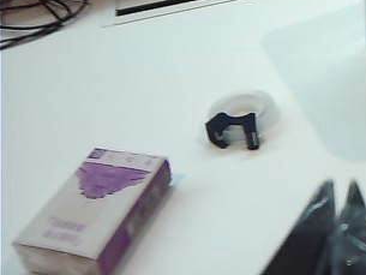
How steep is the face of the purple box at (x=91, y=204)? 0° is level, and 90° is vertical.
2 degrees
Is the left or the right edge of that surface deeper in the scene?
the left edge
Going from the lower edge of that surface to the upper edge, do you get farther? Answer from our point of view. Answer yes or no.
yes
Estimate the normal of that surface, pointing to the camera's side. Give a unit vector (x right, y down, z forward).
[-0.21, -0.71, -0.68]
